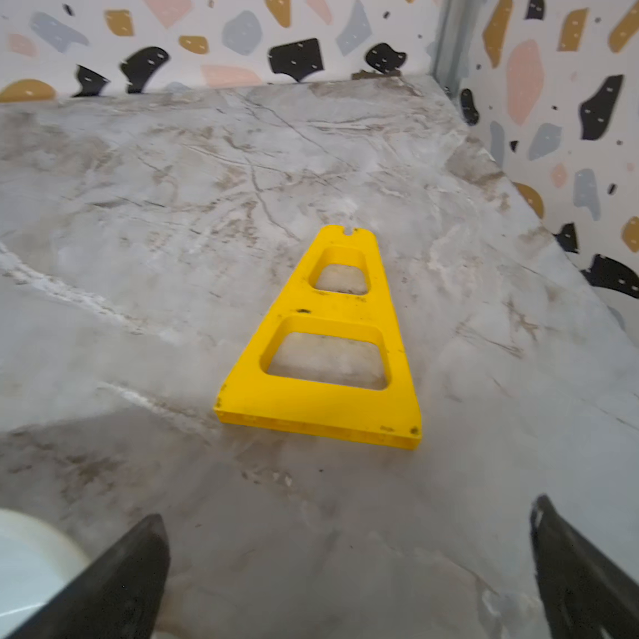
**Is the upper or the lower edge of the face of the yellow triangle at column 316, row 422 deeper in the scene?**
upper

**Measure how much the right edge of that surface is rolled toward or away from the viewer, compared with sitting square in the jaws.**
away by 3 deg

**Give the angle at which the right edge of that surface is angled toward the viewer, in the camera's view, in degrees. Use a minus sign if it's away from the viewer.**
2

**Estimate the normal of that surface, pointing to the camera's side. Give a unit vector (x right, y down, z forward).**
(-0.02, -0.57, -0.82)

